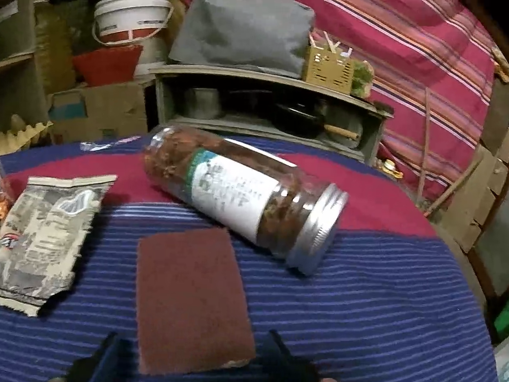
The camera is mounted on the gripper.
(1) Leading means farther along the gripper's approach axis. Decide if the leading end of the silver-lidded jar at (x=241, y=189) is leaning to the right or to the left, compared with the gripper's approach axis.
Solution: left
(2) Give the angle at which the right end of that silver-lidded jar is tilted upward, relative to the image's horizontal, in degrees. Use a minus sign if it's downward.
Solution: -27
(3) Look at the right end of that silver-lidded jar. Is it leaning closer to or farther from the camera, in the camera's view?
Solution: closer
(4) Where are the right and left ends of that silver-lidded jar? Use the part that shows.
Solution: (x=331, y=241) and (x=146, y=146)
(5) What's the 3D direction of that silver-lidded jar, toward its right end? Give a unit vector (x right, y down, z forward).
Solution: x=0.81, y=0.41, z=-0.42
